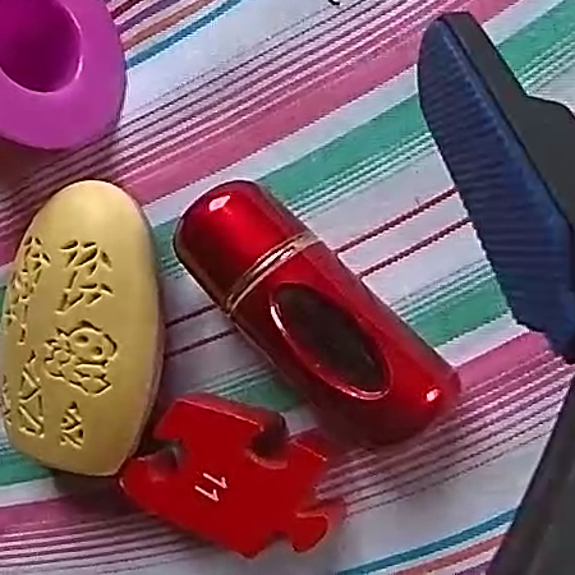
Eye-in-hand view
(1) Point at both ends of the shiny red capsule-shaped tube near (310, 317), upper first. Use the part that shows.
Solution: (201, 196) and (424, 431)
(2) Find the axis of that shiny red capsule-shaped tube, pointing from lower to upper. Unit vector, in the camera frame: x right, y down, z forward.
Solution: (-0.64, -0.74, 0.20)
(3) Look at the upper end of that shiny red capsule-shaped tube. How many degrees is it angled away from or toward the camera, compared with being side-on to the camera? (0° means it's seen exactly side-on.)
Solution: 9° away from the camera.
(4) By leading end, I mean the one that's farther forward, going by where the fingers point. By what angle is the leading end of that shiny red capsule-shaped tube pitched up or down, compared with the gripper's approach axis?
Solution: 19° up.
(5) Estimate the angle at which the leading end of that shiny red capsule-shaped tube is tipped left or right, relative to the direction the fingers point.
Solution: 37° left.
